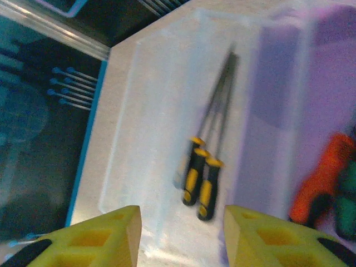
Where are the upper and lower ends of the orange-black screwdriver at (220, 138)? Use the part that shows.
(236, 54) and (204, 220)
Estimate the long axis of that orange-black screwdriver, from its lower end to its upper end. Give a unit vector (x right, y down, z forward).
(0.22, -0.95, 0.20)
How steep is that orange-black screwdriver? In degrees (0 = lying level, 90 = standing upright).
5°.
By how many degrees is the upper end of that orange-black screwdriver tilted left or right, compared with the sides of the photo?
Right by 11°.
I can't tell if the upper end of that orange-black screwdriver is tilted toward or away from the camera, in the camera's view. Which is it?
Away from the camera.
